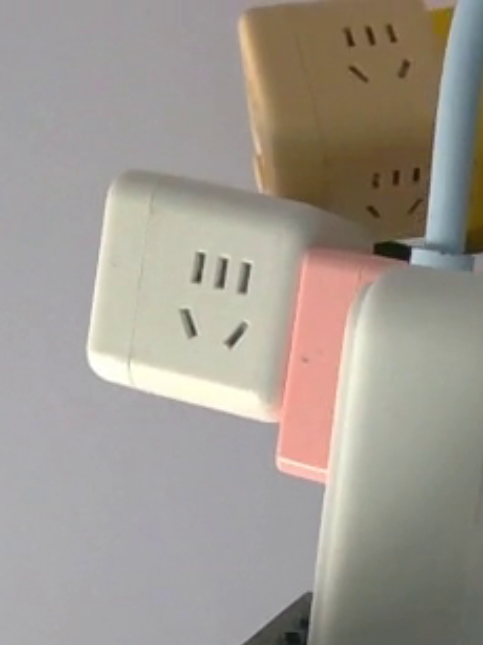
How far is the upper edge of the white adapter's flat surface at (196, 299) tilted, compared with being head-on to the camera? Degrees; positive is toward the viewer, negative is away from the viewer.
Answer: -3
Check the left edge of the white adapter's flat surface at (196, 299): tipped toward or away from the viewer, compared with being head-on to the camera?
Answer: away
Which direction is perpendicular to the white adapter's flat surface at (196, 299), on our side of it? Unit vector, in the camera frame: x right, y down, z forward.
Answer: [-0.42, -0.03, -0.91]
